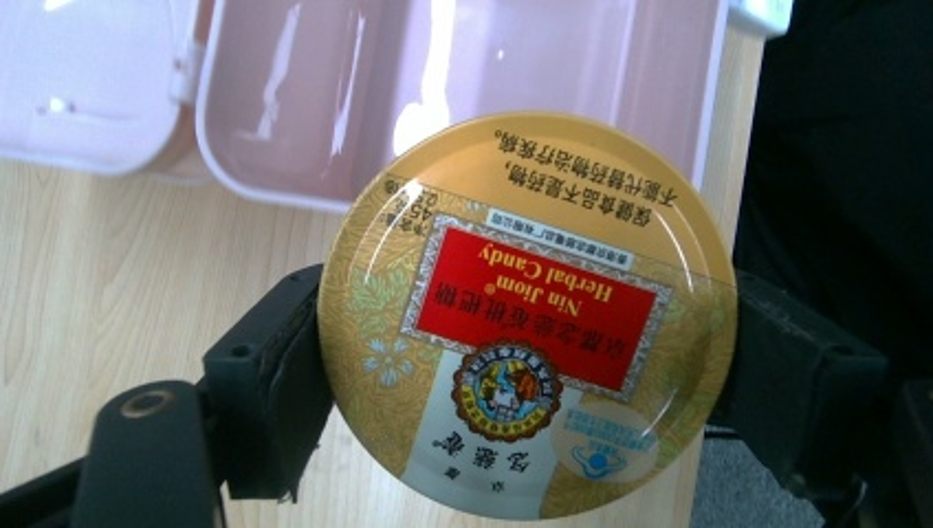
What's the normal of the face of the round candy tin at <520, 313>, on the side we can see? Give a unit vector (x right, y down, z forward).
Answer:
[-0.02, 0.14, -0.99]
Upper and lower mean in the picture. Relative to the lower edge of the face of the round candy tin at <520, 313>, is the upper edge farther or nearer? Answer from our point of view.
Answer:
nearer
